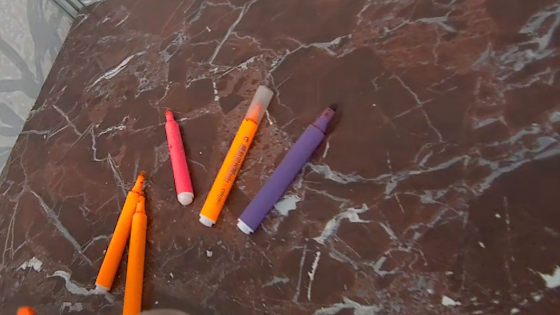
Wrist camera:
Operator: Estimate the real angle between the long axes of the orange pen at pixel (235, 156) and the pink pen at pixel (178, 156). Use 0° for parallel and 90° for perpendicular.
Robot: 46 deg
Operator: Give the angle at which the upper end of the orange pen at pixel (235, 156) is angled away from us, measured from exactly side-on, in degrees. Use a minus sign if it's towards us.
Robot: 15
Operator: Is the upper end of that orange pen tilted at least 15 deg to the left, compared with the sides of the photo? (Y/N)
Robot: N
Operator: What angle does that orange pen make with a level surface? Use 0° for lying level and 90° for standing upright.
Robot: 1 deg
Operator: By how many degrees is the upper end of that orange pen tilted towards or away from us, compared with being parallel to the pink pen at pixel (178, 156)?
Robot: 24 deg towards us
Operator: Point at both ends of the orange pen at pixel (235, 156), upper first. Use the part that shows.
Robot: (266, 87) and (204, 225)
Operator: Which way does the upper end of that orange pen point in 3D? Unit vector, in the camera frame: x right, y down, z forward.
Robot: (0.39, -0.87, 0.29)
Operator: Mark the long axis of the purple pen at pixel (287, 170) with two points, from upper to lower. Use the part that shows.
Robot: (335, 108) and (242, 230)
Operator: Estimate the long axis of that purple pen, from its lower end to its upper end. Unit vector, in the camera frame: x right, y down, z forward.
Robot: (0.61, -0.78, 0.11)
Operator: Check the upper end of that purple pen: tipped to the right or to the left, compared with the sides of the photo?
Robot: To the right
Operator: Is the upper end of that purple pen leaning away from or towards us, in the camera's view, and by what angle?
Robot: 6 deg away from us
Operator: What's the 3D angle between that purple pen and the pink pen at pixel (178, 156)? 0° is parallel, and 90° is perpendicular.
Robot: 64 deg
